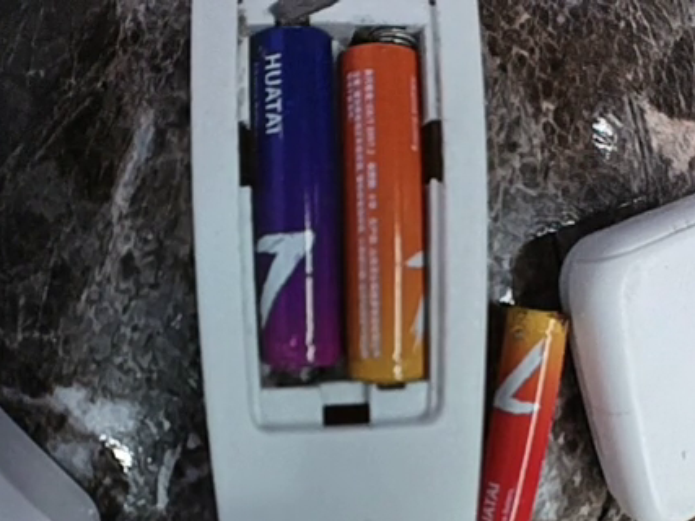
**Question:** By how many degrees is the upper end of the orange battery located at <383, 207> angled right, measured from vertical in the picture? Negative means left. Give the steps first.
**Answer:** Ends: upper <377, 30>; lower <385, 385>
Result: -1

